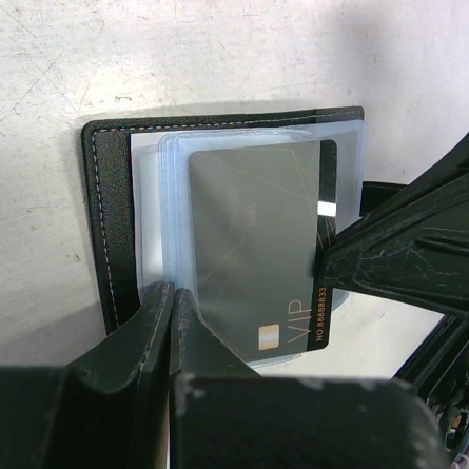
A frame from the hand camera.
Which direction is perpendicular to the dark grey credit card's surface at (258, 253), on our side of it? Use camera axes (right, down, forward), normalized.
x=0.41, y=0.19, z=-0.89
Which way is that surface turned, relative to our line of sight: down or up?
down
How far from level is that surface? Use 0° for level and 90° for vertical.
23 deg
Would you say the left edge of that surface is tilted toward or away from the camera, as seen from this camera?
toward the camera
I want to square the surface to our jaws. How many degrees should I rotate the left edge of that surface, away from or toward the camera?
turn it 19 deg away from the camera
